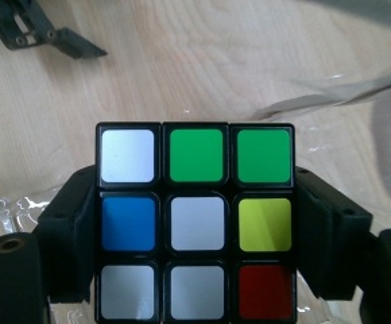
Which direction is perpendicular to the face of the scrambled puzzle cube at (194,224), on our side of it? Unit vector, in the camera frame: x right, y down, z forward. (0.13, -0.08, -0.99)
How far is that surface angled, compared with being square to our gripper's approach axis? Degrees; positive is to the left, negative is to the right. -1
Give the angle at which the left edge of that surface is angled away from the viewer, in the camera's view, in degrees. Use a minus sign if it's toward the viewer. -7
